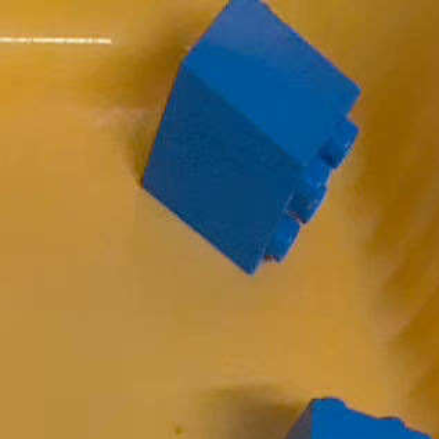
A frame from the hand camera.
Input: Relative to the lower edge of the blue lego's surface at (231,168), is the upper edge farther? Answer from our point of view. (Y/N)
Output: N
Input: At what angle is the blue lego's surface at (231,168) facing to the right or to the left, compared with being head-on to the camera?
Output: 29 degrees left.
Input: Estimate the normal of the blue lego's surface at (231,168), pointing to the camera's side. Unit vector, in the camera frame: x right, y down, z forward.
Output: (-0.44, 0.45, -0.78)
